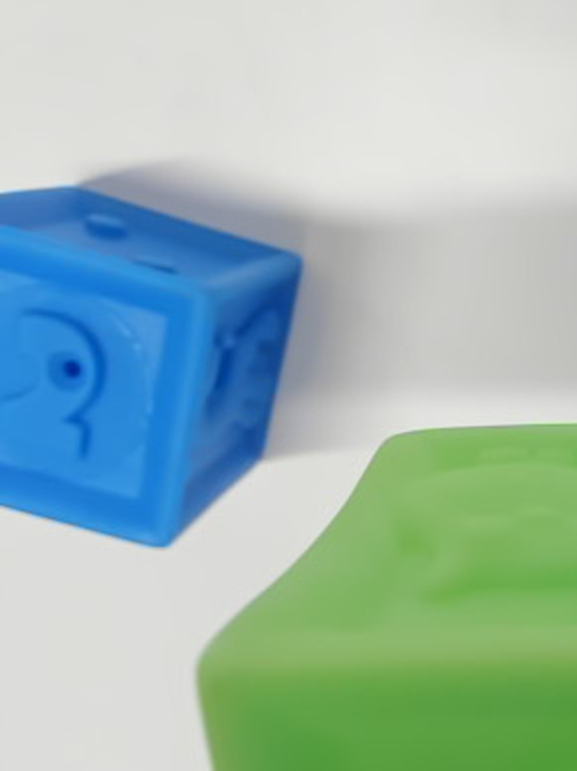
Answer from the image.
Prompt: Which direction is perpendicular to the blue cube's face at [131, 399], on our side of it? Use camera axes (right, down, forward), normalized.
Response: [-0.39, 0.20, -0.90]

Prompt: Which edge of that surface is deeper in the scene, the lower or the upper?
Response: the lower edge

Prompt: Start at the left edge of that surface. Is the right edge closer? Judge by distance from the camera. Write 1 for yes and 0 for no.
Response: 1

